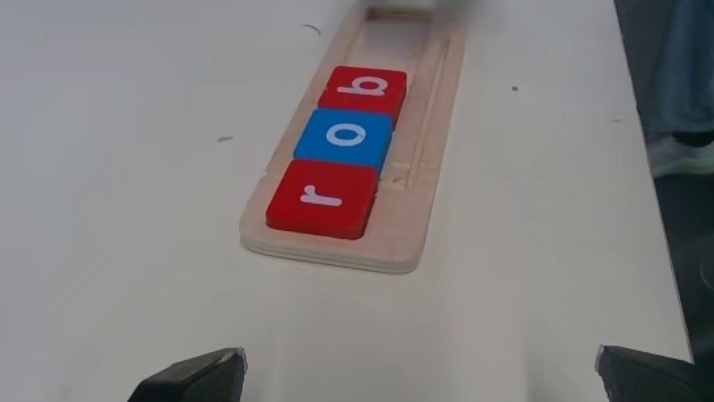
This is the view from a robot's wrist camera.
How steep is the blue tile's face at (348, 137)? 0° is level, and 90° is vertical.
1 deg
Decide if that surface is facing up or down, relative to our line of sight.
up
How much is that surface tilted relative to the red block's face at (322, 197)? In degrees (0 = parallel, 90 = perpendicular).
2 deg
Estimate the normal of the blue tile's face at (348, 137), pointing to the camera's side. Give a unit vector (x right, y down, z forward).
(-0.03, -0.72, -0.69)
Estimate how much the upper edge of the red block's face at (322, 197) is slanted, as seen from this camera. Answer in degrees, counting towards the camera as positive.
-45
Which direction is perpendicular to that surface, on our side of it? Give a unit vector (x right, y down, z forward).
(-0.05, -0.70, -0.71)
